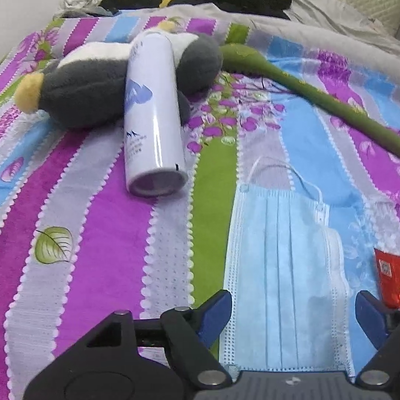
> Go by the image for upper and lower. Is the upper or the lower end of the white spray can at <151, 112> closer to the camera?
lower
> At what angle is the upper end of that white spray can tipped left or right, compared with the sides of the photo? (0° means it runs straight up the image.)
left by 1°
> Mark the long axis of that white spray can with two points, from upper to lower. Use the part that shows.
<154, 30> and <157, 196>
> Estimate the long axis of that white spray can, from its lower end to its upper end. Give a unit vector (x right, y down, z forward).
[-0.18, -0.92, 0.35]
